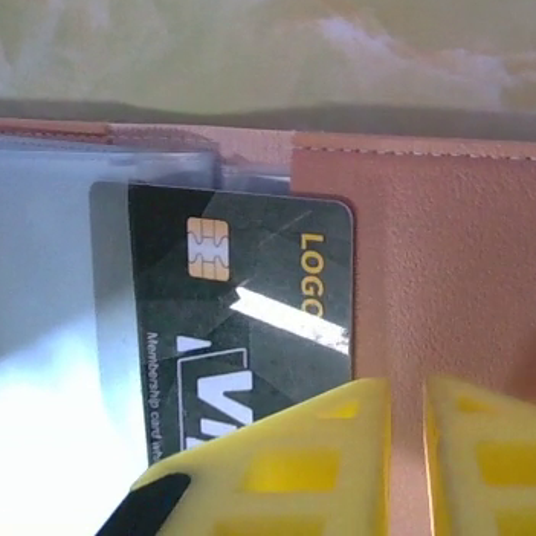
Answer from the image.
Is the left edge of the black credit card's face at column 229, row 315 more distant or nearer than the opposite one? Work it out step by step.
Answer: Normal (right, down, forward): x=-0.50, y=0.24, z=-0.83
Result: More distant
